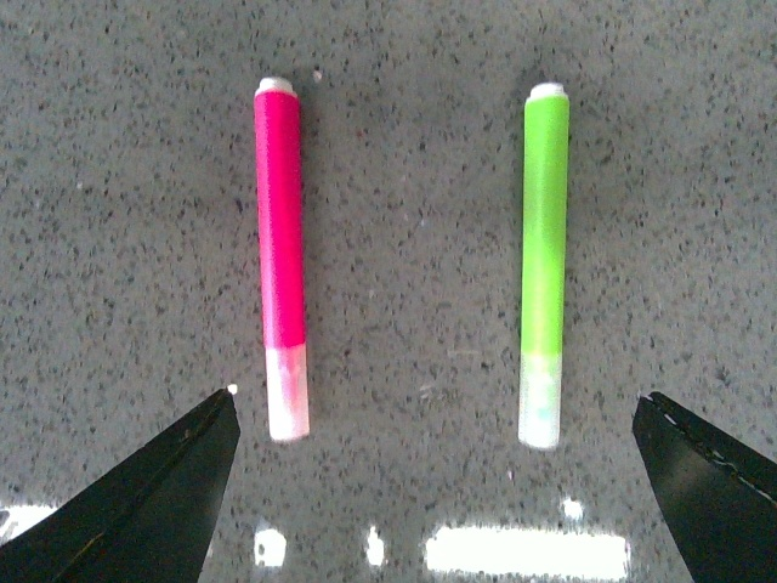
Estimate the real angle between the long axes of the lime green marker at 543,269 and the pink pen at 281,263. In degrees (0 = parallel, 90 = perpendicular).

1 degree

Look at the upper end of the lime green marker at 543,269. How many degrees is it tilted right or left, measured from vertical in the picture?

1 degree right

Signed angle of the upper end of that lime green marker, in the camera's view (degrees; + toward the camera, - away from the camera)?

0

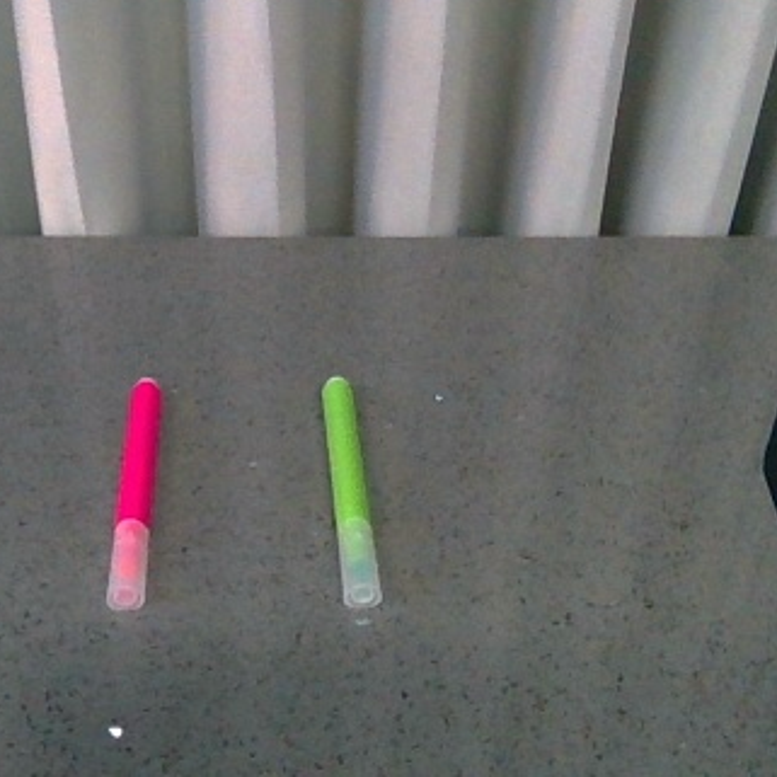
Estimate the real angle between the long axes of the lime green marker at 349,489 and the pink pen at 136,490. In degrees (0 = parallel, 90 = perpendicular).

1 degree

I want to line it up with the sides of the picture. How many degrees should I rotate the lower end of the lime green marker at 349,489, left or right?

turn it 7 degrees left

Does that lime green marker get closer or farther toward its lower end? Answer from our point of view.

closer

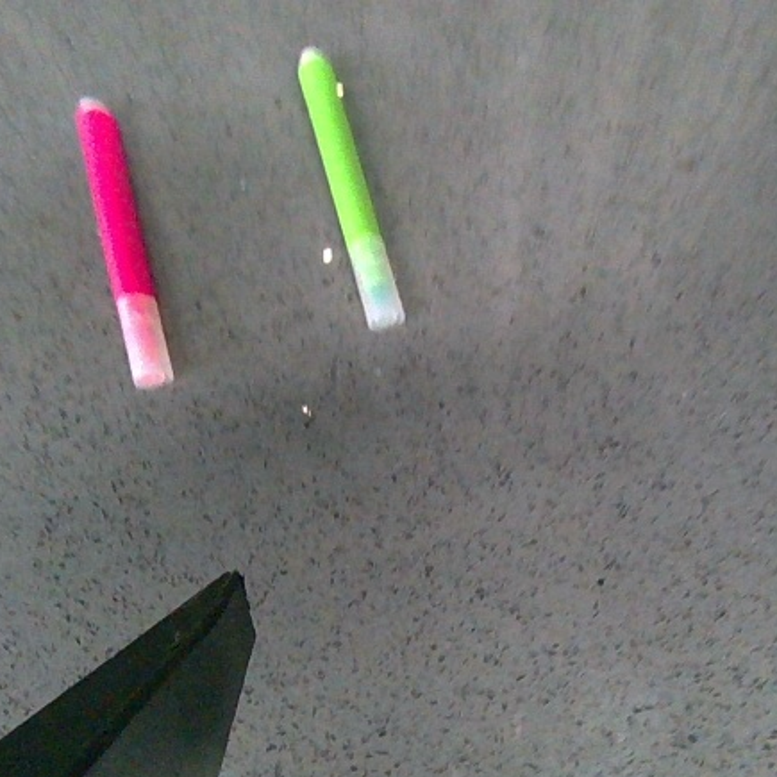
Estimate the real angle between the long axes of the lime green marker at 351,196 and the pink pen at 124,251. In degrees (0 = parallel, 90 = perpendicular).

1 degree

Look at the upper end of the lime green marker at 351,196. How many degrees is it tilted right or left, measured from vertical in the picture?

17 degrees left

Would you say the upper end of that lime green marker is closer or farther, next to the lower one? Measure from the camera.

farther

